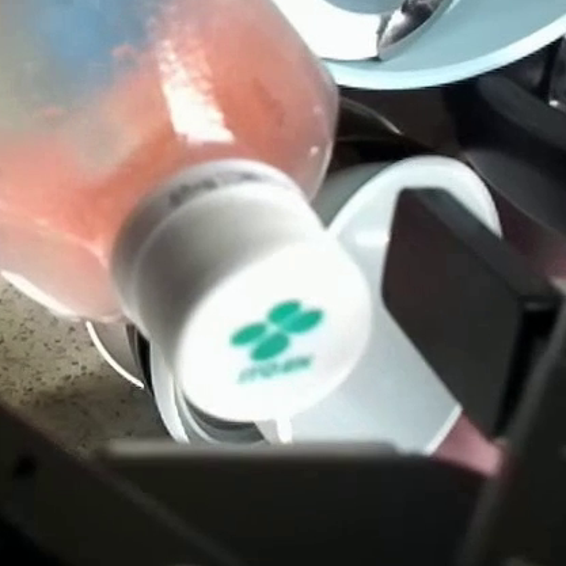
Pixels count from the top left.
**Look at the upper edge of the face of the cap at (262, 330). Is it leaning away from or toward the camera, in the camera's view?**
toward

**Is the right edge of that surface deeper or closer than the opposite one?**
deeper

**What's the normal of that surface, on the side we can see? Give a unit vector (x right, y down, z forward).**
[0.48, 0.62, -0.62]

